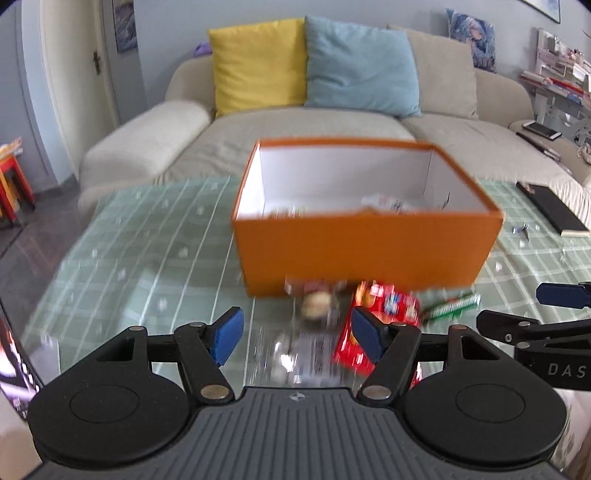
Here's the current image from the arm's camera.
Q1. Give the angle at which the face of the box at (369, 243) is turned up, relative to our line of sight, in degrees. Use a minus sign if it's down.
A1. -41

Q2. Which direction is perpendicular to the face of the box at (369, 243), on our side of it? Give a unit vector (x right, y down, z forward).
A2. [0.00, 0.64, -0.77]

